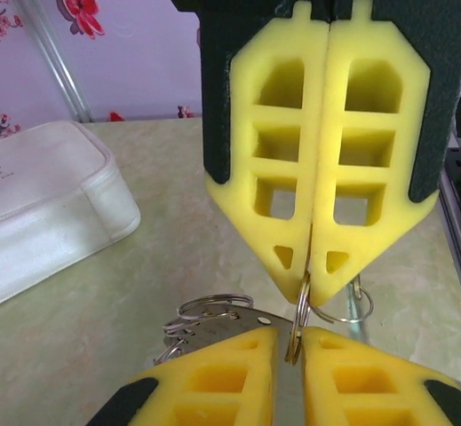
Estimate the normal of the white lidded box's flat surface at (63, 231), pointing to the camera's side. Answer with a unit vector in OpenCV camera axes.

[0.56, 0.41, -0.73]

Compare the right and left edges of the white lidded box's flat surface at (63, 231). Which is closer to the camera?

Left

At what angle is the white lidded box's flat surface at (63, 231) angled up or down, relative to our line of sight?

27° down

